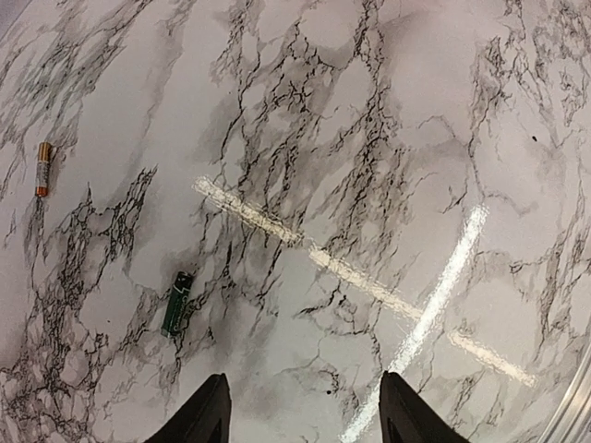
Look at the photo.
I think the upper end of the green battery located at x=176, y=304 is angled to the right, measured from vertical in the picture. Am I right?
Yes.
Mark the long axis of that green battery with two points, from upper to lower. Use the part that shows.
x=185, y=272 and x=168, y=337
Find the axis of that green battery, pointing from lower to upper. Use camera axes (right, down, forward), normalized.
[0.30, -0.95, 0.08]
